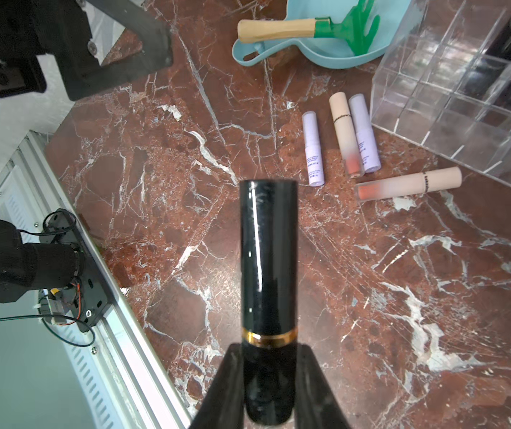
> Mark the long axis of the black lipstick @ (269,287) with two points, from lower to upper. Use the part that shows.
(268,425) and (270,179)
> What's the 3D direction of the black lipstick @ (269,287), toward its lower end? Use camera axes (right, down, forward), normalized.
x=-0.01, y=1.00, z=0.08
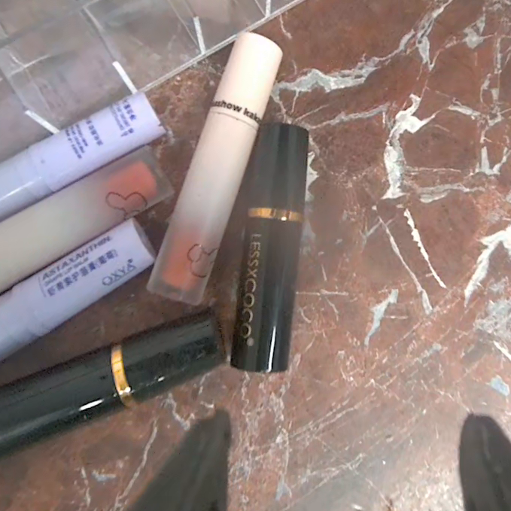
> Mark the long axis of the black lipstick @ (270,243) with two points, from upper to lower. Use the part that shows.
(280,123) and (260,372)
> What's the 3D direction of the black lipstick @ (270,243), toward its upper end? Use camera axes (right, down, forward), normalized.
x=0.08, y=-1.00, z=0.04
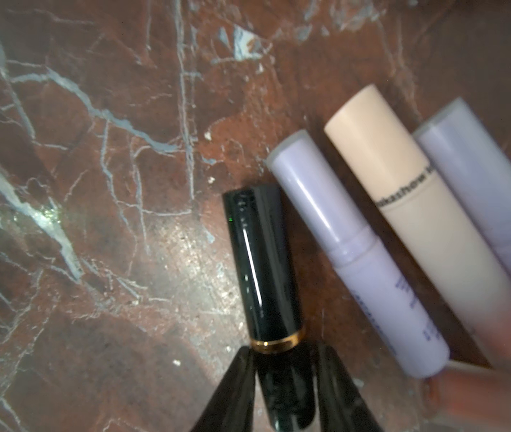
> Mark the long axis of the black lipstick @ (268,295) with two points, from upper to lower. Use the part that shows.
(245,187) and (297,430)
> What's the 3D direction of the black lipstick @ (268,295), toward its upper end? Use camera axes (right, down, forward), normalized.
x=-0.22, y=-0.98, z=-0.02
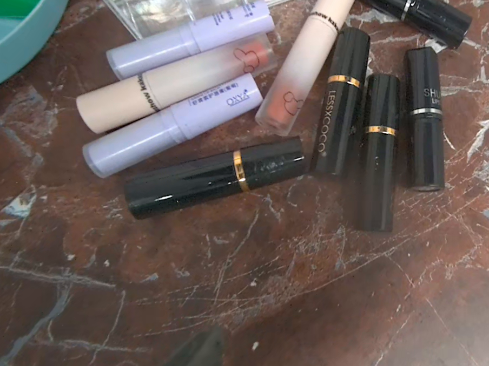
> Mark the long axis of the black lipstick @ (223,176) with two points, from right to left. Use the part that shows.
(304,155) and (126,201)
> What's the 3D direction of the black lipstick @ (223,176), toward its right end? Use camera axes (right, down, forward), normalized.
x=0.96, y=-0.24, z=-0.15
